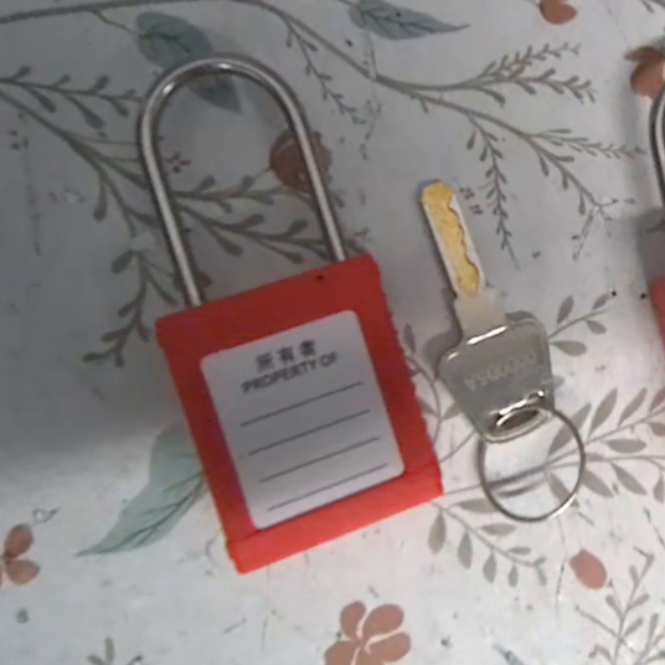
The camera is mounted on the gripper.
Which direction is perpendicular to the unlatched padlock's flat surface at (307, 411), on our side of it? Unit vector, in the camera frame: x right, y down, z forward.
(-0.05, 0.04, -1.00)
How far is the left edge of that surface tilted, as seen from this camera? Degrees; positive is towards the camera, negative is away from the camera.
-4
